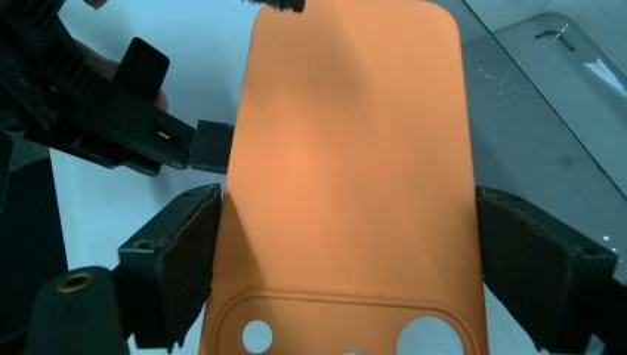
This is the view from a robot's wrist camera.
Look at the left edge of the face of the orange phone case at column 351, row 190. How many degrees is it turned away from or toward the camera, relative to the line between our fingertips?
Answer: Away by 2 degrees.
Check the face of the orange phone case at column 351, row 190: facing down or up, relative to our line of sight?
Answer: Up.
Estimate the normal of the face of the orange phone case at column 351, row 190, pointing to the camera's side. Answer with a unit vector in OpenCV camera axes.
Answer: x=-0.02, y=-0.29, z=-0.96
